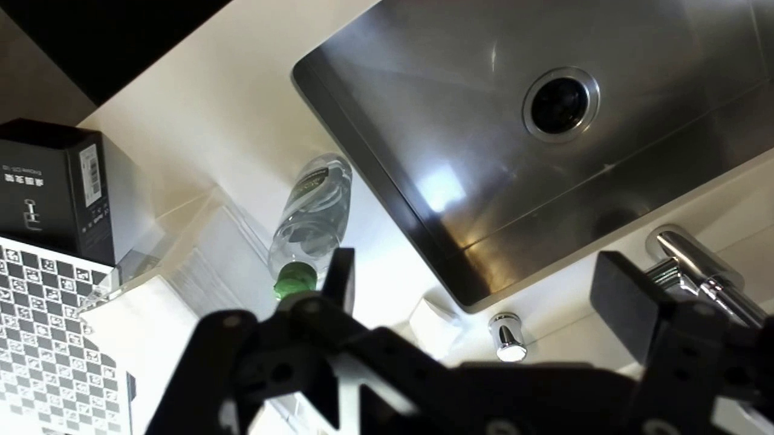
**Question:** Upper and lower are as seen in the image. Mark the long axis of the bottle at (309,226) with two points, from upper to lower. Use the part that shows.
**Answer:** (332,153) and (286,301)

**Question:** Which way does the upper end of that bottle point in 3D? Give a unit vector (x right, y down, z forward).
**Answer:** x=0.05, y=-0.59, z=0.81

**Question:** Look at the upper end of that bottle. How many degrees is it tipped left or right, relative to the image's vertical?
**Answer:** right by 18°

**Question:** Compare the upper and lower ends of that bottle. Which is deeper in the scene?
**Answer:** the upper end

